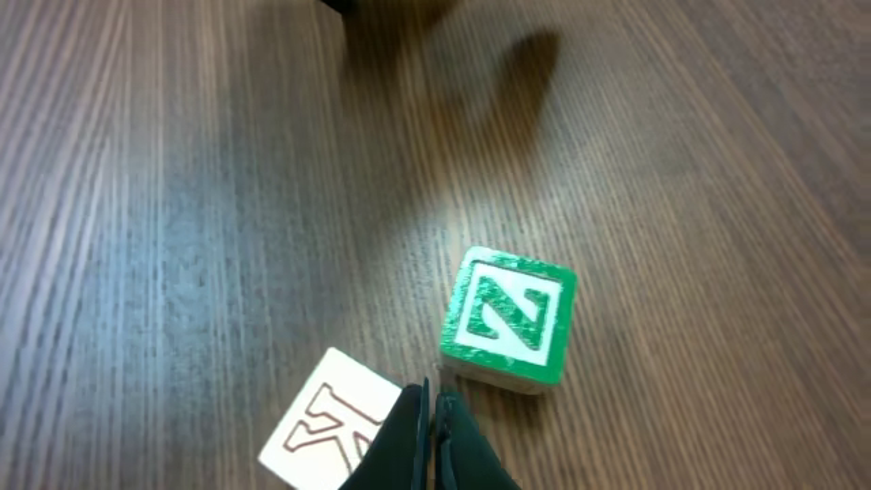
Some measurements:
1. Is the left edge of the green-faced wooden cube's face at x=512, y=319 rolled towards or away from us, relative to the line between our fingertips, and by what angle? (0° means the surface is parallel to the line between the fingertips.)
Away by 3°.
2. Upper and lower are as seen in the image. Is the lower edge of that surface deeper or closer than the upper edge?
Closer.
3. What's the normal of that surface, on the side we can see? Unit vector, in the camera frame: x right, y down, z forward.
(-0.05, -0.39, -0.92)
